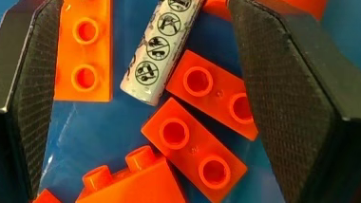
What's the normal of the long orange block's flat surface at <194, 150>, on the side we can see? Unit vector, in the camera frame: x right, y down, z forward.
(0.06, 0.09, -0.99)

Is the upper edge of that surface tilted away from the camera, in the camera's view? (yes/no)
No.

